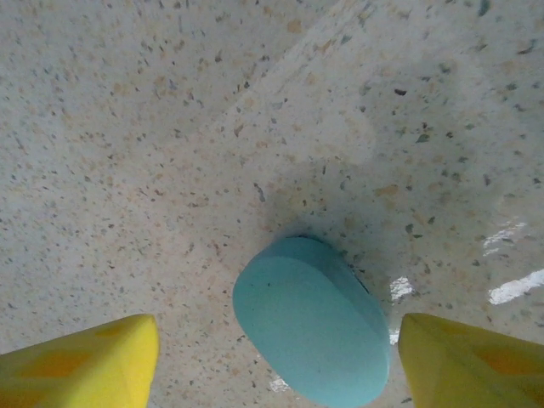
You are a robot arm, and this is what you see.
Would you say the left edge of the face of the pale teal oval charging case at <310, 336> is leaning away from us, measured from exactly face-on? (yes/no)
yes
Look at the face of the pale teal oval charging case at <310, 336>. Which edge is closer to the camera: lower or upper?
the upper edge
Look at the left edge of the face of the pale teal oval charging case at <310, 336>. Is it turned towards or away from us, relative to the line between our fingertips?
away from us
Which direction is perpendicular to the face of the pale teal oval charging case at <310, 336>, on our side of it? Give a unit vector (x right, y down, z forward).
[-0.38, 0.26, -0.89]
